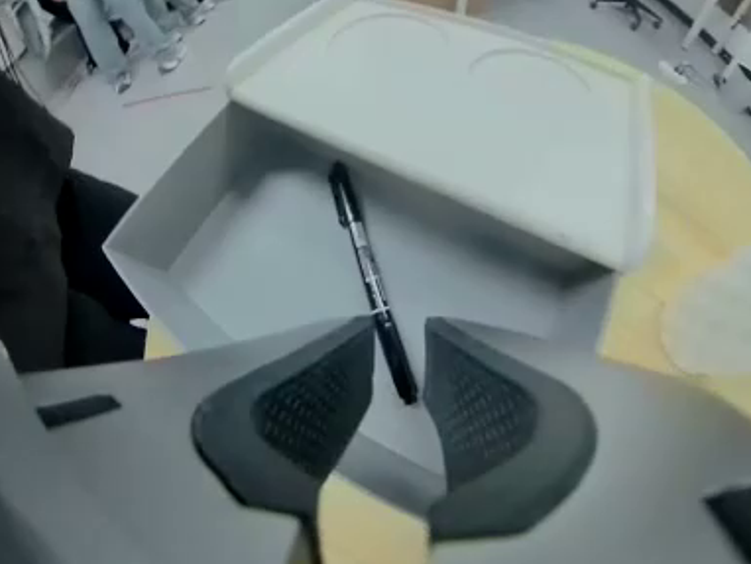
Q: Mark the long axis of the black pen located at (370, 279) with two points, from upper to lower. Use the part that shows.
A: (335, 162) and (413, 403)
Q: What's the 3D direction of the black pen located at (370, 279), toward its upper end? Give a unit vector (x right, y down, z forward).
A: [-0.31, -0.94, 0.14]
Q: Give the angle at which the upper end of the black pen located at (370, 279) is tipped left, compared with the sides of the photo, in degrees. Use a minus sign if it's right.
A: 18
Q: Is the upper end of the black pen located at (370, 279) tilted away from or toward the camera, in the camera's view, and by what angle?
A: Away by 11°
